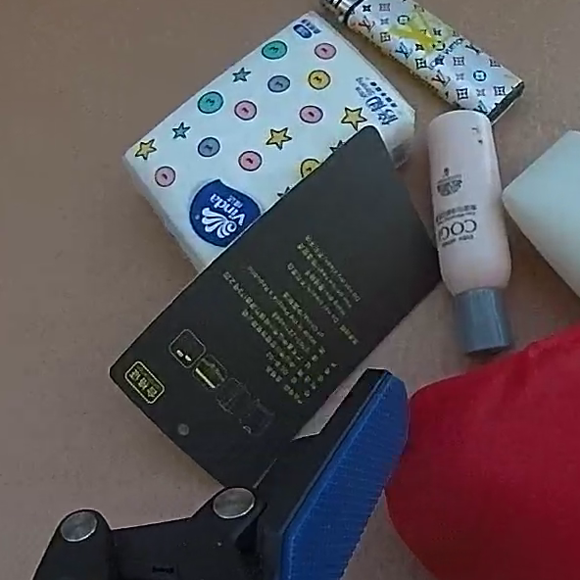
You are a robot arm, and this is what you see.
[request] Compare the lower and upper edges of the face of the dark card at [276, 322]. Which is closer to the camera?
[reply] Upper.
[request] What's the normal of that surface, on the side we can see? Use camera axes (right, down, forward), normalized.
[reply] x=0.24, y=0.15, z=-0.96
